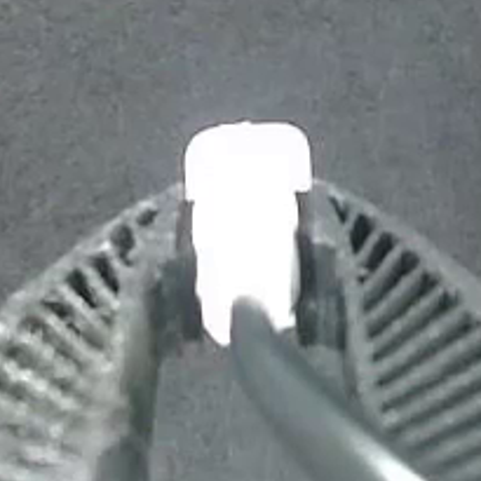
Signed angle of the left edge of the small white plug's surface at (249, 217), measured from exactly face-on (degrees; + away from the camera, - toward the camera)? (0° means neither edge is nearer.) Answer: -1
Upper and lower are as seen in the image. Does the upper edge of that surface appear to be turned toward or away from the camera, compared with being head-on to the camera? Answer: Away
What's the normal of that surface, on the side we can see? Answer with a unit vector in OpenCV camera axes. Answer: (0.00, -0.51, -0.86)
